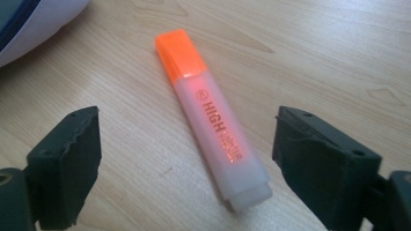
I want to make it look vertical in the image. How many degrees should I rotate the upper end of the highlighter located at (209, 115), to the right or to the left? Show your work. Ends: upper (169, 30); lower (252, 206)
Result: Turn it 25° right.
